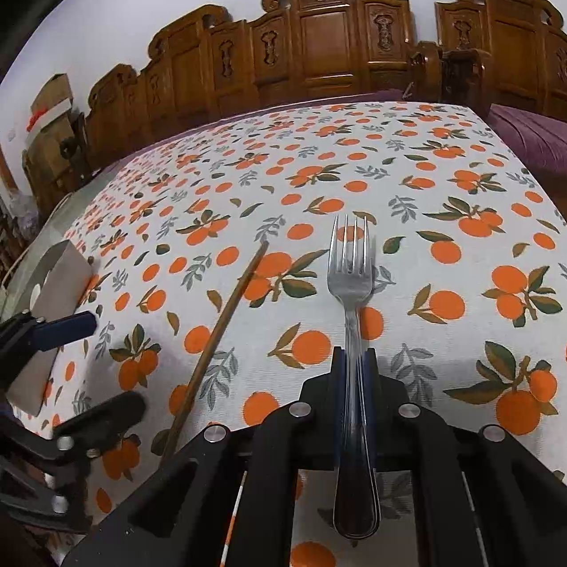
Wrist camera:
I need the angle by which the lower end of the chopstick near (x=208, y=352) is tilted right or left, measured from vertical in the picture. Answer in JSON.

{"direction": "left", "degrees": 25}

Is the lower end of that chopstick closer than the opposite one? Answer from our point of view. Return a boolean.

True

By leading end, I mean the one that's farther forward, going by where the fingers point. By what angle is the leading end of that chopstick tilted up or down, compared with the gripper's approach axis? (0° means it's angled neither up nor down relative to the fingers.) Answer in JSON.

{"direction": "up", "degrees": 39}

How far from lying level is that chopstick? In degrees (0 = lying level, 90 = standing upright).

0°

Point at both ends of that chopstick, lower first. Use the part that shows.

(x=164, y=467) and (x=267, y=241)

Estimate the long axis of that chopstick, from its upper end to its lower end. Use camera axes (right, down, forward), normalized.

(-0.37, 0.77, -0.52)

